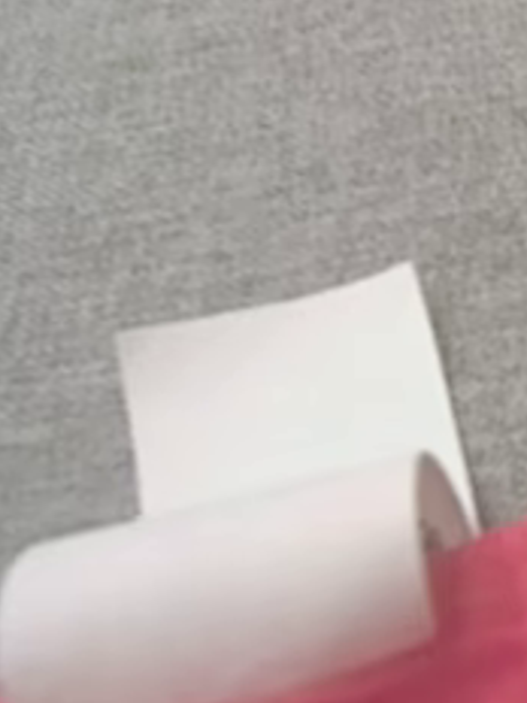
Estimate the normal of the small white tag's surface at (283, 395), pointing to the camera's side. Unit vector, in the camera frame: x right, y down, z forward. x=-0.29, y=-0.65, z=-0.70
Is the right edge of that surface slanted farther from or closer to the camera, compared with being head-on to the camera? Closer
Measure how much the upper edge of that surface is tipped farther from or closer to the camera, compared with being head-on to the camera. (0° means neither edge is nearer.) Farther by 41°
